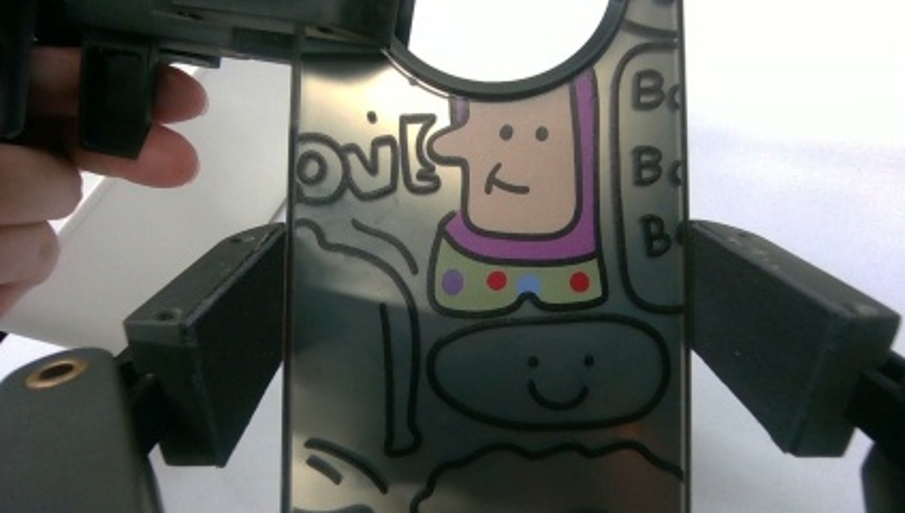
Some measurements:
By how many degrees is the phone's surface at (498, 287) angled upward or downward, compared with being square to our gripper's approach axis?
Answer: up by 19 degrees
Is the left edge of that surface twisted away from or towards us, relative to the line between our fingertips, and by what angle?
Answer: away by 2 degrees
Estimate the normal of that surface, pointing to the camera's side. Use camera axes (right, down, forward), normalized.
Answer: [-0.02, -0.01, -1.00]
